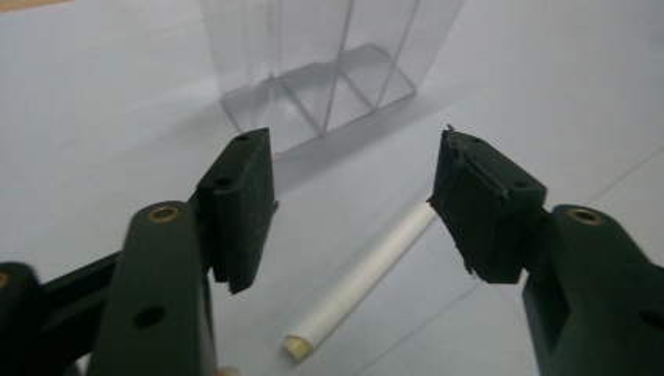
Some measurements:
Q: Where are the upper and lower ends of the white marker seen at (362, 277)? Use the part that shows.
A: (429, 205) and (291, 353)
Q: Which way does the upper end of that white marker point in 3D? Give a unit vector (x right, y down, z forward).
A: (0.69, -0.58, 0.44)
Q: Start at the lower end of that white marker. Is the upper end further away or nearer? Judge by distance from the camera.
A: further away
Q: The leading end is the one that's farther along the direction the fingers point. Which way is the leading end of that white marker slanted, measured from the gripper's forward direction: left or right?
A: right
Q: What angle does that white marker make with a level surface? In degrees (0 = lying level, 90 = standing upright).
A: 0°
